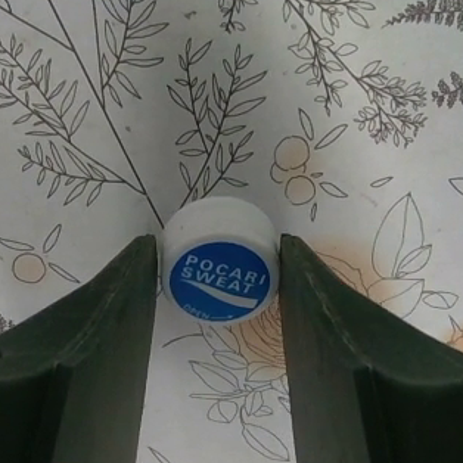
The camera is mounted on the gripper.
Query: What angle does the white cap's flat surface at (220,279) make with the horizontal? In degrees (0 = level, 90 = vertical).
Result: 4 degrees
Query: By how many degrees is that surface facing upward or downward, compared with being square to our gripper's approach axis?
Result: up by 34 degrees
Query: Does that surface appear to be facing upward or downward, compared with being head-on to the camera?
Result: down
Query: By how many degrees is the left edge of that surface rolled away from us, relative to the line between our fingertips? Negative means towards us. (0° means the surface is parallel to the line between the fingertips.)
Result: -5
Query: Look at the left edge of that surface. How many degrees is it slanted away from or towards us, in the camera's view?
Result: towards by 5 degrees
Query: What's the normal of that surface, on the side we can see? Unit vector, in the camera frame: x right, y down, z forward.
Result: [0.09, 0.38, -0.92]
